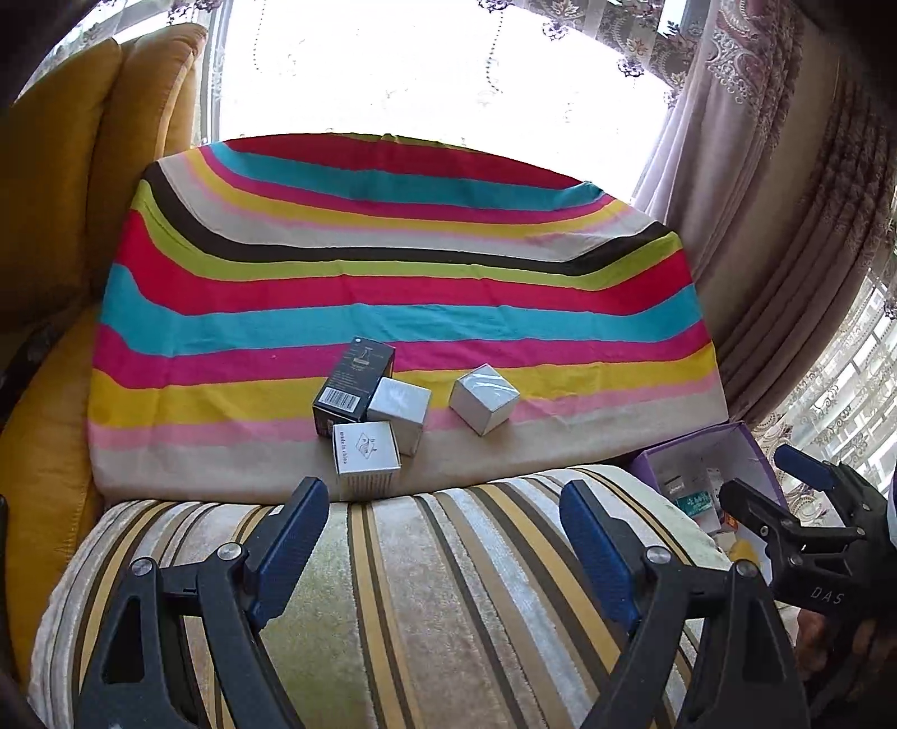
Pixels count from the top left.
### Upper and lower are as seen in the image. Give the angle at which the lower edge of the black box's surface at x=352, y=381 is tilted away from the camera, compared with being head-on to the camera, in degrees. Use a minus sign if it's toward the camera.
-41

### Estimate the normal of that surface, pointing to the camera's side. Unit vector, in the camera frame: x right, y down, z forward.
(0.20, -0.70, -0.69)

